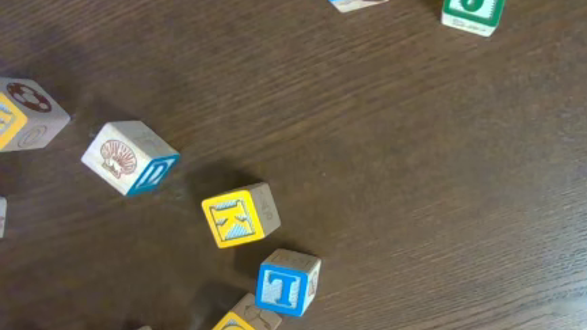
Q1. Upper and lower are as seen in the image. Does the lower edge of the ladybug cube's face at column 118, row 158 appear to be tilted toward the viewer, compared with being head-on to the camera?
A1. no

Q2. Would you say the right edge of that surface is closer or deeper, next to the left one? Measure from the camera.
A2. closer

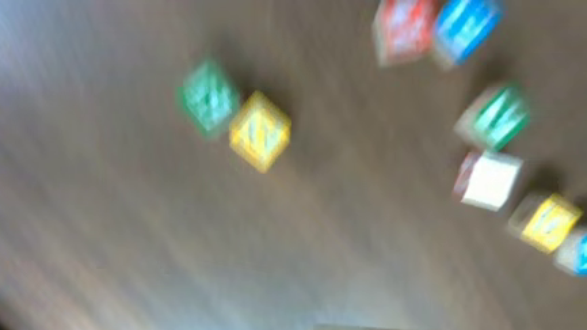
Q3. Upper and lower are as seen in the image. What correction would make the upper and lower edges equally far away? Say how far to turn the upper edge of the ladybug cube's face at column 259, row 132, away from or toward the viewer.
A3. turn it 2 degrees away from the viewer

